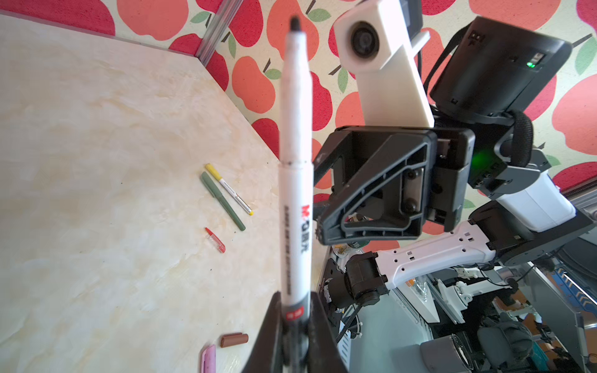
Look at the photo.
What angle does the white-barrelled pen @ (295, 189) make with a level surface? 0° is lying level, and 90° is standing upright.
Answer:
43°
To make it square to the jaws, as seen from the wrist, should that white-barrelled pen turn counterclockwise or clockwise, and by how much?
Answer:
0°
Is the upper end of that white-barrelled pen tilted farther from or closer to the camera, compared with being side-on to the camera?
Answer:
Closer to the camera
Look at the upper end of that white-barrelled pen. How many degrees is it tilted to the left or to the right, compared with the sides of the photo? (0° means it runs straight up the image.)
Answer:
0°
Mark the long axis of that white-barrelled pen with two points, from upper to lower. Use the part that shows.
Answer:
(296, 17) and (295, 372)
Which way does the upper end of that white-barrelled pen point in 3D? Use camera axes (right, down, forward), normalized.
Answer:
[0.01, -0.94, -0.33]
